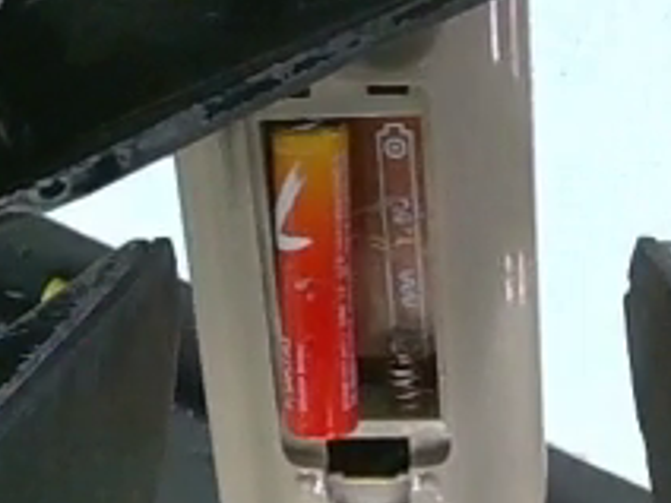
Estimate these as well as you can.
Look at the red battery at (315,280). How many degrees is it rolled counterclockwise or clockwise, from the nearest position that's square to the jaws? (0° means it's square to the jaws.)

counterclockwise by 1°

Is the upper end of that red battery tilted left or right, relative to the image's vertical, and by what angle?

left by 2°

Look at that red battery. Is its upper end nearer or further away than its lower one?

nearer

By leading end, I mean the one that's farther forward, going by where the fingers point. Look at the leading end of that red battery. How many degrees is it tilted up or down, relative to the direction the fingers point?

up by 52°

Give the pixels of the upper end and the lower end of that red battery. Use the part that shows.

(309,126) and (320,439)

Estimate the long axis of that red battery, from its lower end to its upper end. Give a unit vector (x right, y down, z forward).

x=-0.03, y=-0.95, z=-0.31

